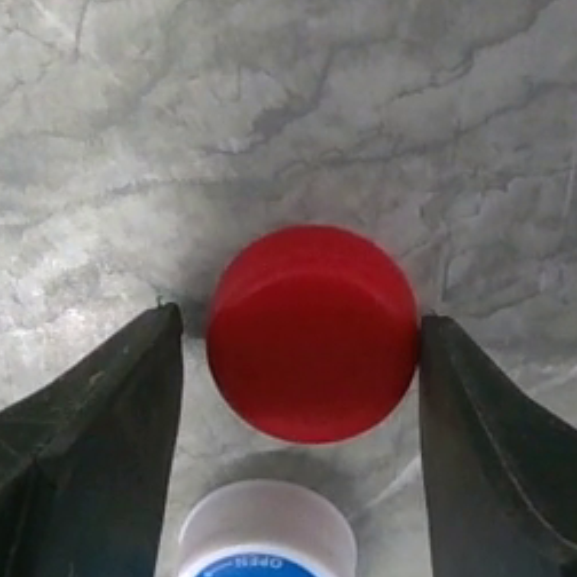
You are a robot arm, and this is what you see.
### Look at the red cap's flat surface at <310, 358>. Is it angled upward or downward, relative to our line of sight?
Down.

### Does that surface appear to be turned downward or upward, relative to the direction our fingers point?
Up.

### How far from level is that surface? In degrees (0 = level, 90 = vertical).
4°.

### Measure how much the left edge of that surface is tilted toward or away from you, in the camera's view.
Away by 3°.

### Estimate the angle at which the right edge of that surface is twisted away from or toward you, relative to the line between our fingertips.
Toward by 1°.

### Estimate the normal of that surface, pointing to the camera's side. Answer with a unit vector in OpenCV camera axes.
(-0.07, 0.38, -0.92)

